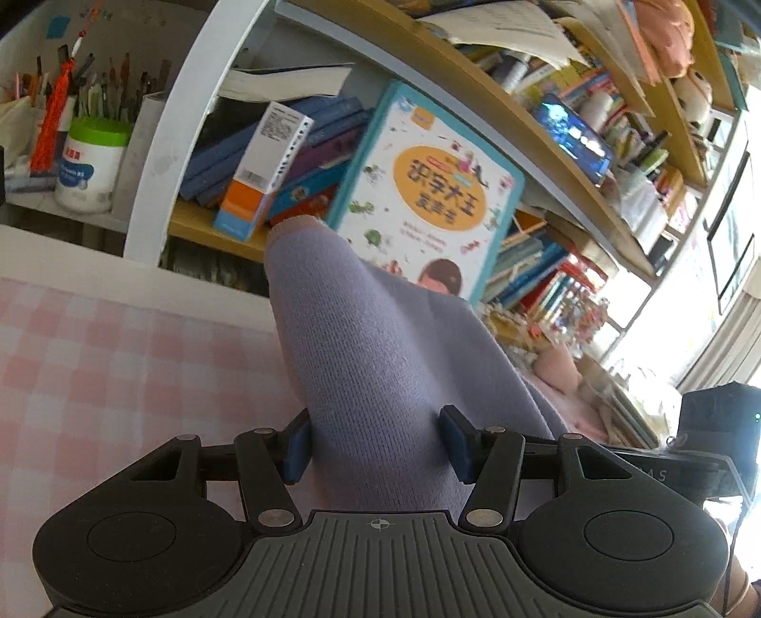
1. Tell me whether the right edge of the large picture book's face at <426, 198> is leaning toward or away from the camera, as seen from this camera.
Away from the camera.
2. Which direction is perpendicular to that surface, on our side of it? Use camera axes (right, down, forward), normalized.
[0.45, 0.29, -0.85]
